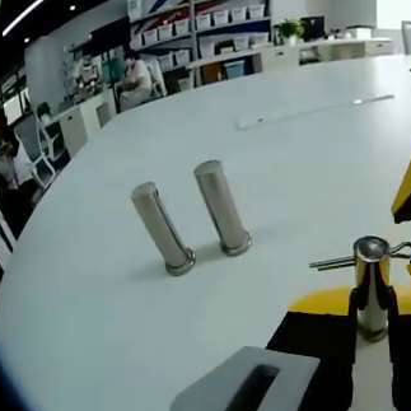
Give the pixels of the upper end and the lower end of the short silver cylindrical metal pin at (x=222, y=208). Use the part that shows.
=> (x=205, y=162) and (x=242, y=253)
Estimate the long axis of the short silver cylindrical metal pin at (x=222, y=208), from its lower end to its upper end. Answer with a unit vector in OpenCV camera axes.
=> [-0.36, -0.80, -0.48]
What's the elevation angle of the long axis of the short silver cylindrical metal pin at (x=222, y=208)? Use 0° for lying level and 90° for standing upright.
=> 87 degrees.
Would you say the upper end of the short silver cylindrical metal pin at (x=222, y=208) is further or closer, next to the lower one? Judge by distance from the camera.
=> Closer.
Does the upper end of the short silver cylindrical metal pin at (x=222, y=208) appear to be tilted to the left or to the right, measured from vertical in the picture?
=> To the left.
